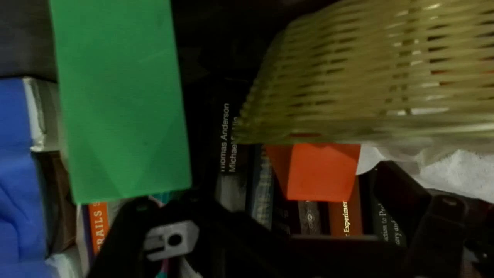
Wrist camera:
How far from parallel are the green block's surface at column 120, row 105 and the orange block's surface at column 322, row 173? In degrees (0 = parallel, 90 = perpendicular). 21°
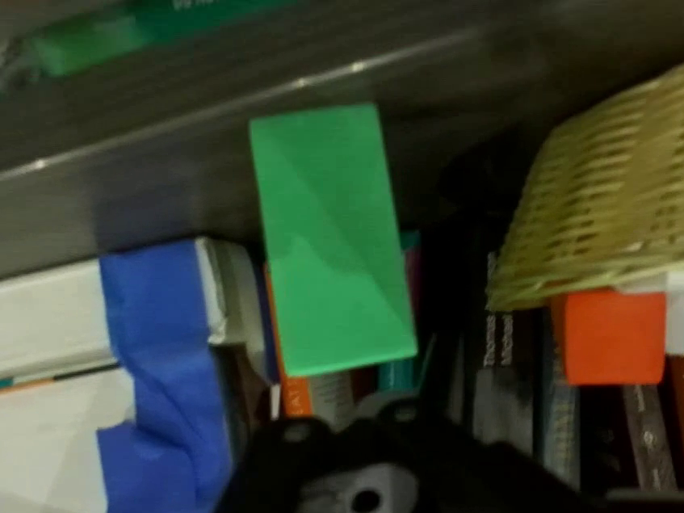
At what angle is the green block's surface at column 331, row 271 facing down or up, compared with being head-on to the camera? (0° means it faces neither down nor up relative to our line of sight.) 8° up
